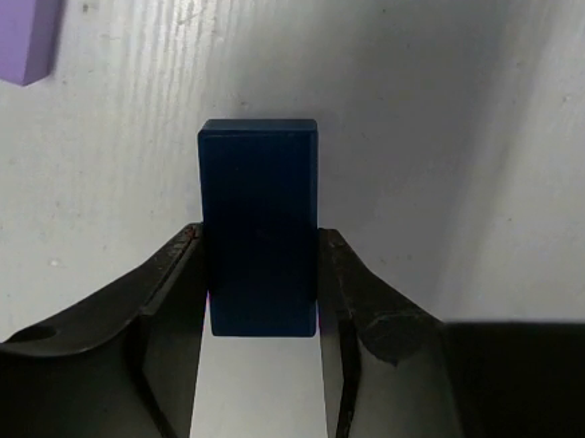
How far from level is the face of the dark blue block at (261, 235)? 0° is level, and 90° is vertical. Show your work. Normal (right, down, forward): x=-0.01, y=0.40, z=-0.92
Up: x=-0.02, y=0.45, z=-0.89
Result: 3°
